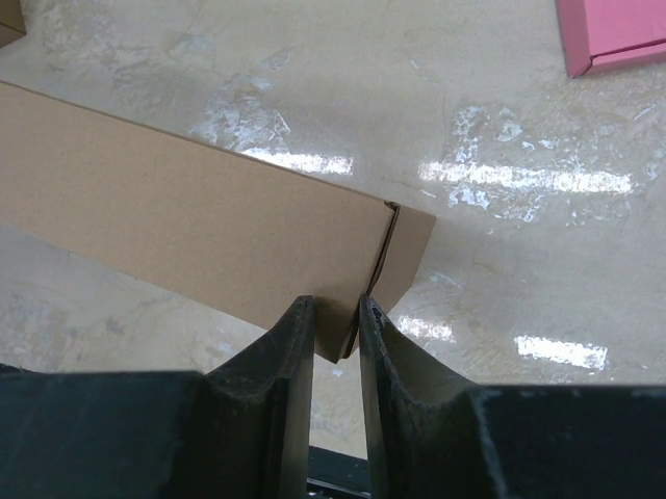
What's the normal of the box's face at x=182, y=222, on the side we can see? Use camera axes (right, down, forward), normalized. x=-0.27, y=-0.02, z=-0.96
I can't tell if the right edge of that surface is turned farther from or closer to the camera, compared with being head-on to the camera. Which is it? closer
